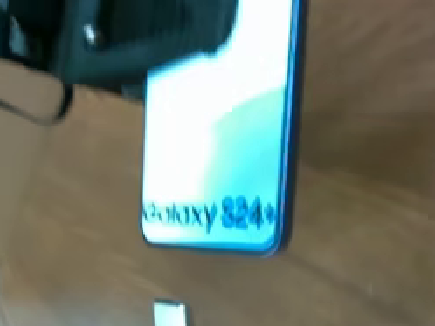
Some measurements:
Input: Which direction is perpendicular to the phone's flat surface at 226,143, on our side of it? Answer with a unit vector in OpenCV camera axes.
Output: x=-0.67, y=-0.14, z=-0.73
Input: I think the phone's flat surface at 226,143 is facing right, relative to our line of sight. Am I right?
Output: No.
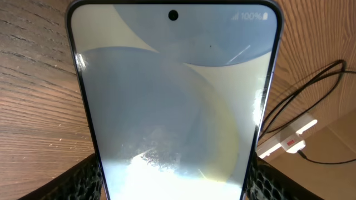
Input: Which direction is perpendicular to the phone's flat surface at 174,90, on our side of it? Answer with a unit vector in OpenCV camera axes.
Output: x=-0.02, y=0.41, z=-0.91
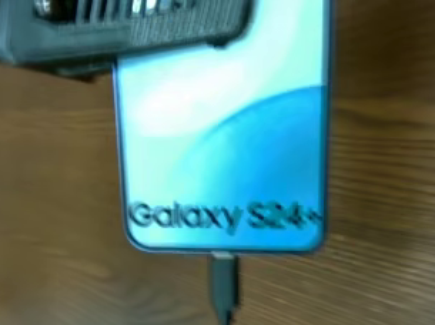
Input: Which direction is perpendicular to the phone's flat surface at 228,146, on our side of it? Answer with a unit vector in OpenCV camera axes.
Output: x=-0.21, y=0.05, z=-0.98
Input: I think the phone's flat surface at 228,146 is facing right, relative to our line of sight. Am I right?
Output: No.
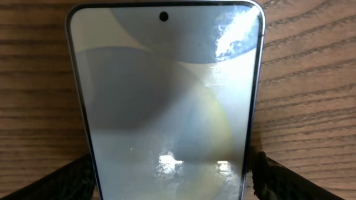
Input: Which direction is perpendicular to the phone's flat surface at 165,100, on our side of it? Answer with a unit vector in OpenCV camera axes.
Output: x=0.01, y=0.31, z=-0.95
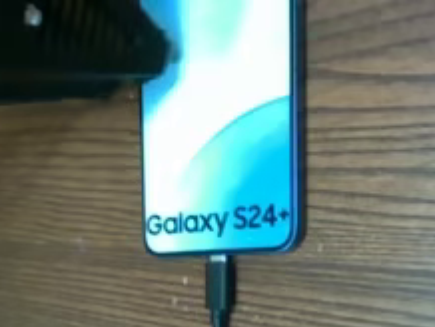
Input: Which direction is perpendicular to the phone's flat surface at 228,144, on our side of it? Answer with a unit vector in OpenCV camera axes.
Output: x=-0.56, y=-0.13, z=-0.82
